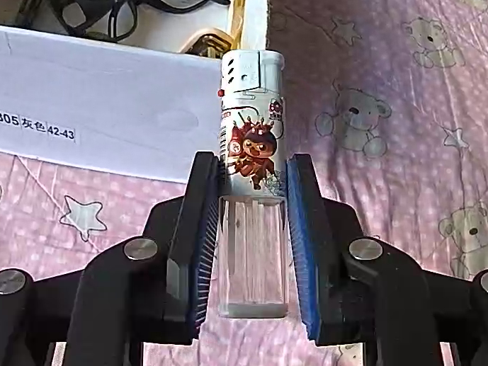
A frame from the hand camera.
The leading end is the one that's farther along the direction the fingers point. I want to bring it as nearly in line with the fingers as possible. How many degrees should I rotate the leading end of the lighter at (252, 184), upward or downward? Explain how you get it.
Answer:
Ends: upper (253, 50); lower (252, 317)
Axis, lower to upper (right, down, forward): [0.01, -0.97, 0.25]
Fingers: [0.00, -0.54, 0.84]
Result: turn it down by 43 degrees
